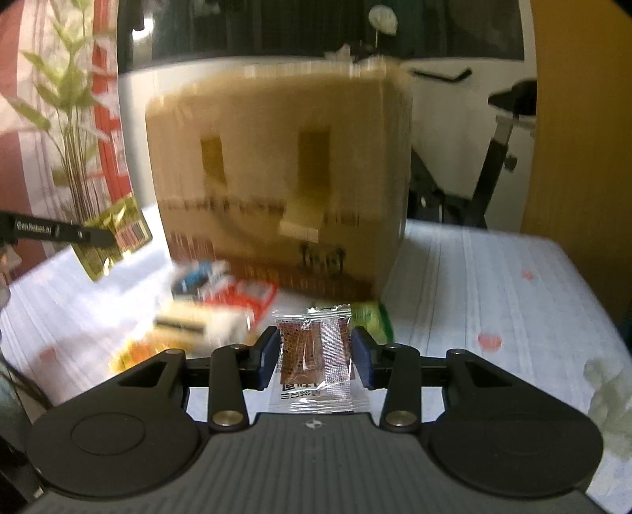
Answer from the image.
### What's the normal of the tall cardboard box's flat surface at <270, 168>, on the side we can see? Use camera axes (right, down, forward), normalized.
[-0.39, 0.45, -0.80]

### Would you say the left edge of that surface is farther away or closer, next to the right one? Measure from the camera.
farther away

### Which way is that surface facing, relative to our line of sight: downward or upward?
down

